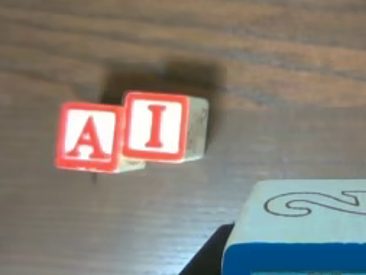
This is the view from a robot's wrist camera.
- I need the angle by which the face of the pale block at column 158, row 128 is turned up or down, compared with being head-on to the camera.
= 1 degree up
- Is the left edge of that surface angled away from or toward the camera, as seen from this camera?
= Away
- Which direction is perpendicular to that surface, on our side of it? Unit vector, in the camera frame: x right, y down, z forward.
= (-0.34, 0.00, -0.94)
